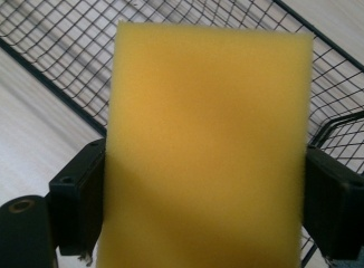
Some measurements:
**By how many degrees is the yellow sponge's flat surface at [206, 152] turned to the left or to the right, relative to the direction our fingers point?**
0°

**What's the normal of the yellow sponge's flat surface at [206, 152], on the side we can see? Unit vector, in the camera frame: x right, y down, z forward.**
(0.04, 0.00, -1.00)

